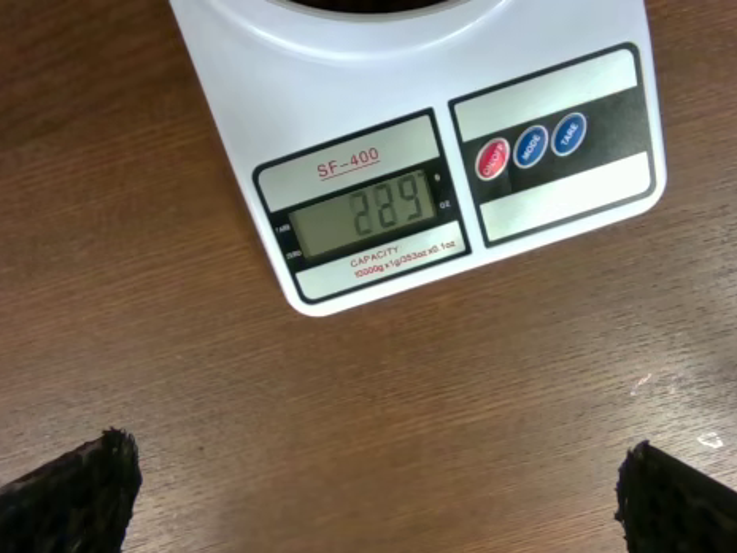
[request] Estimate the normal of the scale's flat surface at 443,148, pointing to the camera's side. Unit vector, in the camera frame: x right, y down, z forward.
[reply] [0.03, 0.29, -0.96]
